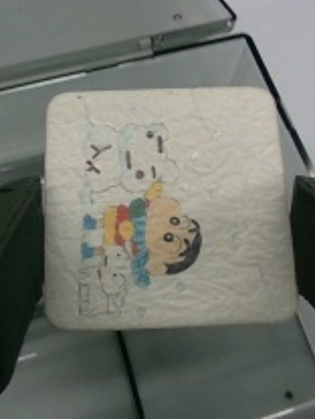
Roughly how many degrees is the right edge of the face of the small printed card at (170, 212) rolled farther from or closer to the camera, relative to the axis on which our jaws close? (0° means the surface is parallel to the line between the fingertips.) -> 0°
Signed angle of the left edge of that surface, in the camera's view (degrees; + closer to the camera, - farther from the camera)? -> 5
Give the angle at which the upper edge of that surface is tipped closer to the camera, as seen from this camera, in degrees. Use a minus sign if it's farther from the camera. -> -7
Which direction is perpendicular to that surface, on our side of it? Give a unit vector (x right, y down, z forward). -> x=0.06, y=-0.13, z=-0.99
